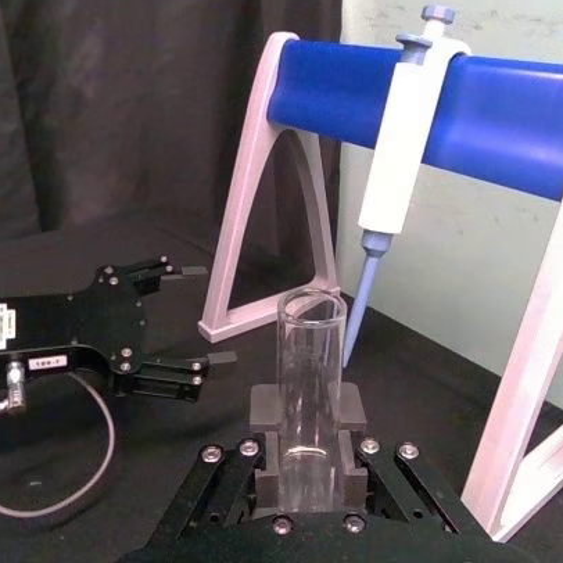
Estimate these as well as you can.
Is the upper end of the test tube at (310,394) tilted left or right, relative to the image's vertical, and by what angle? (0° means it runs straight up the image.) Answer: 0 degrees
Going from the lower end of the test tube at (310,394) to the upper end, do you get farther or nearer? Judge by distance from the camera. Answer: nearer
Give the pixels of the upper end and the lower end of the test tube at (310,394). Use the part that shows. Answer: (309,289) and (311,511)
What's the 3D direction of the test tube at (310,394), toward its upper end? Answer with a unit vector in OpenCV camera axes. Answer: (-0.02, -0.95, -0.30)
